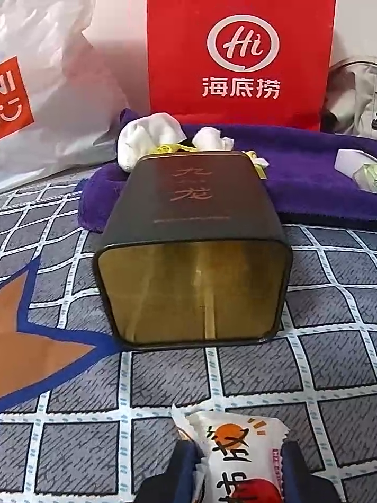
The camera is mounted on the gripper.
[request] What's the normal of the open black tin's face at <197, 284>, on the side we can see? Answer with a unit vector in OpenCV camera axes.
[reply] [0.00, 0.56, -0.83]
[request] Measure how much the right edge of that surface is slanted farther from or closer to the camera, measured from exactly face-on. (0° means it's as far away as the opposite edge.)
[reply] Farther by 2 degrees
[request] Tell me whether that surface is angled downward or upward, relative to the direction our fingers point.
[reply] Down
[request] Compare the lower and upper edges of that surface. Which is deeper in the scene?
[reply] Lower
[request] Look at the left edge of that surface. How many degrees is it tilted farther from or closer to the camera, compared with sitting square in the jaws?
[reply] Closer by 6 degrees
